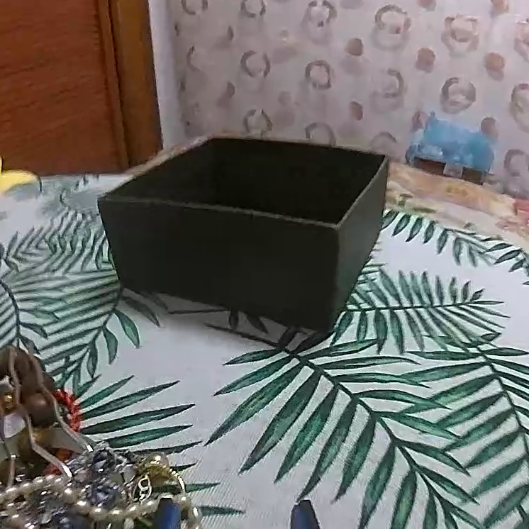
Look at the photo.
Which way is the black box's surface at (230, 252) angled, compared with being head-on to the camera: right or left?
Left
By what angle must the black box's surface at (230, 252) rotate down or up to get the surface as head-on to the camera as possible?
Turn it up by 32 degrees
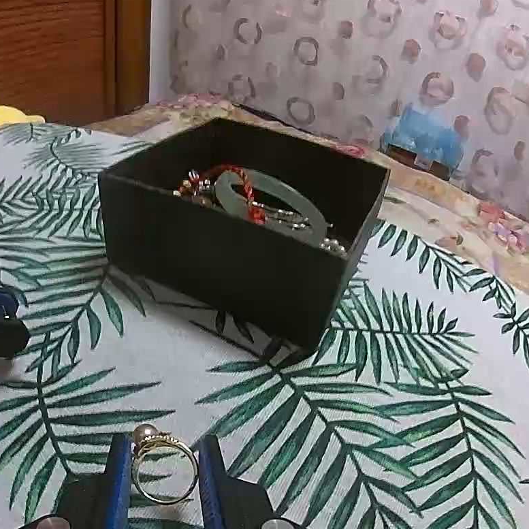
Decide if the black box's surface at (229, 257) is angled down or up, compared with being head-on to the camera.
Down
